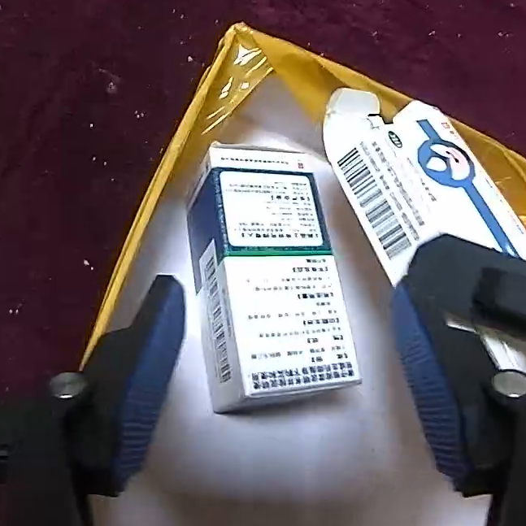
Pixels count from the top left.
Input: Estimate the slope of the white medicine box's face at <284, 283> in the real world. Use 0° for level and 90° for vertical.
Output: 1°
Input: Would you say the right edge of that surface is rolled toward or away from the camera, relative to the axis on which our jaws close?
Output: away
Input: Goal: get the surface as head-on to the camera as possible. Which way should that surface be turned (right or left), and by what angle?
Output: turn it left by 25°
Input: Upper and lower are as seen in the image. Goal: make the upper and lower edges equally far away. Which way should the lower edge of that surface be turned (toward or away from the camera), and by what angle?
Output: turn it away from the camera by 22°
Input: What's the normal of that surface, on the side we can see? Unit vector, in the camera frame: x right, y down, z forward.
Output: x=0.36, y=-0.37, z=-0.85
